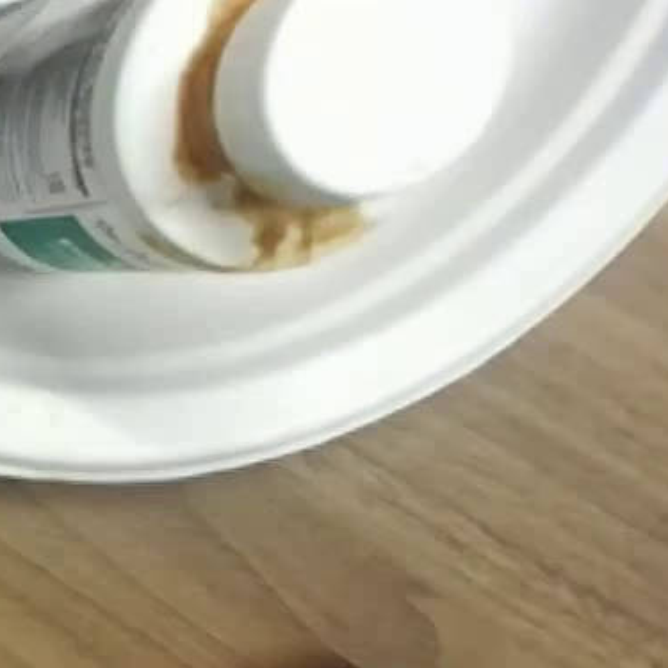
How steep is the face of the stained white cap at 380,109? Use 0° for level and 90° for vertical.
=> 3 degrees
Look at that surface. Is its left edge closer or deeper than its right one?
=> closer
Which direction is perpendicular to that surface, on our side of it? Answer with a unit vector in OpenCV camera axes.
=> x=0.46, y=0.05, z=-0.88
